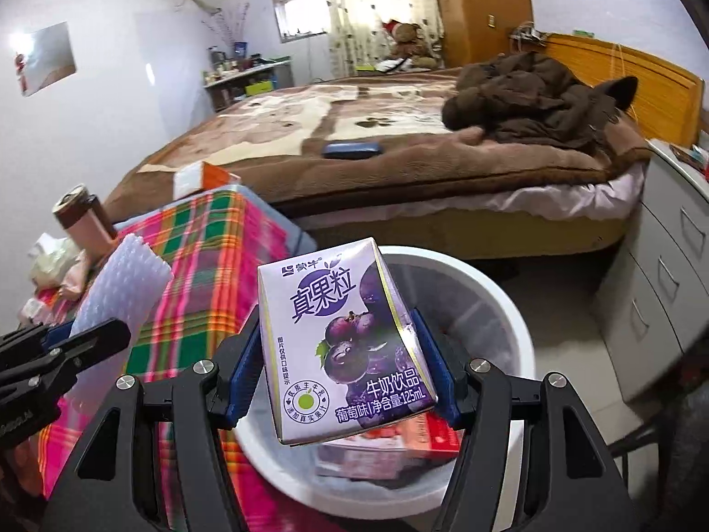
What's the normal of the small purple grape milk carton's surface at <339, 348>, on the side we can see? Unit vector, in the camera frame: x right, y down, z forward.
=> [-0.07, -0.54, -0.84]
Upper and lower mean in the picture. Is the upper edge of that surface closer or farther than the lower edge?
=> farther
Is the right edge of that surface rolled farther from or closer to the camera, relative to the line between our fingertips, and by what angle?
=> closer to the camera by 7 deg
